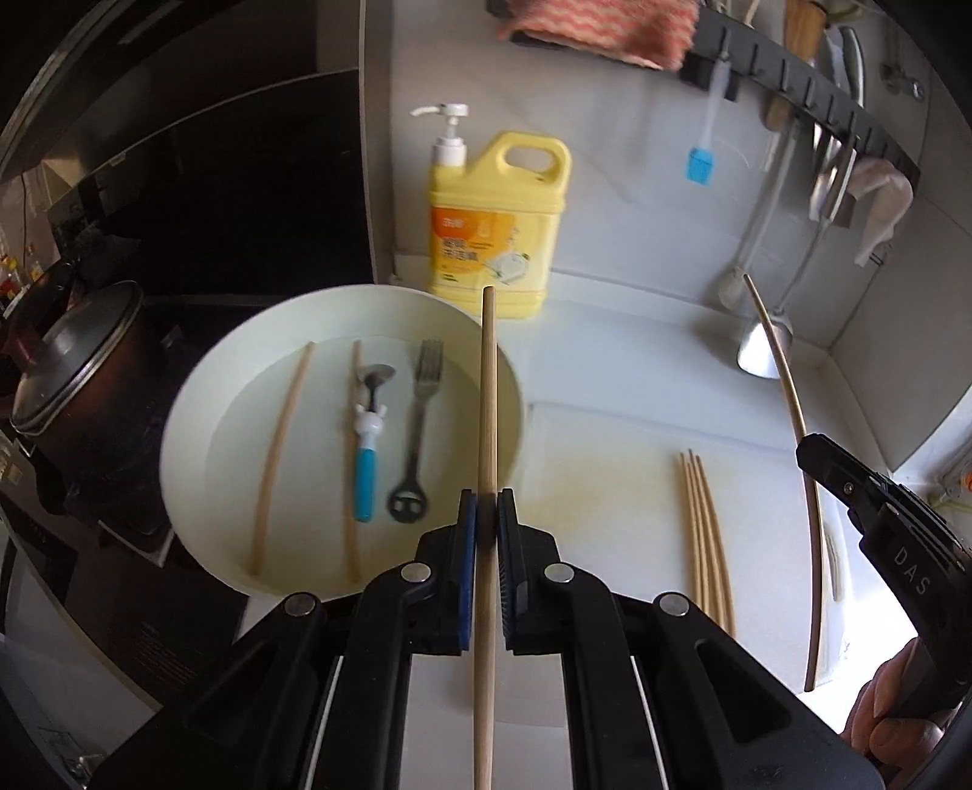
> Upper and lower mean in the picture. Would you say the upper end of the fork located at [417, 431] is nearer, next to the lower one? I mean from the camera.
No
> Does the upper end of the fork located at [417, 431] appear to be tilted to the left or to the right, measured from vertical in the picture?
Right
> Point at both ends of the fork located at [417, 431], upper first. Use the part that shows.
[433, 339] and [404, 523]
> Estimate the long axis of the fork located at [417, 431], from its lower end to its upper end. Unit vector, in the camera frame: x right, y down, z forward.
(0.03, -0.76, 0.64)
